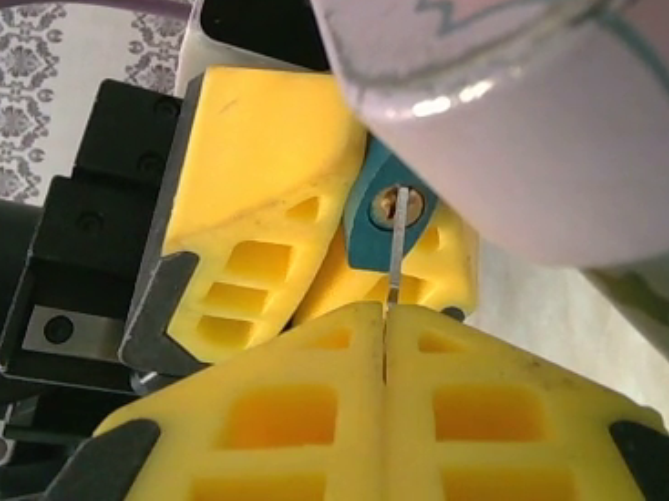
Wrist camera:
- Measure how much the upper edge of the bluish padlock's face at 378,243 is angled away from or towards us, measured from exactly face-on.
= towards by 40 deg
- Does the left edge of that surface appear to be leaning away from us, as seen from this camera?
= no
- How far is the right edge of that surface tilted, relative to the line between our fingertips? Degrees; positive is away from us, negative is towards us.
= 11
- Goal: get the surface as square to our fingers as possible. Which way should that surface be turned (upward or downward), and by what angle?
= turn it up by 1 deg
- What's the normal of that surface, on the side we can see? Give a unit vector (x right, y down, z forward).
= [0.13, 0.64, -0.75]
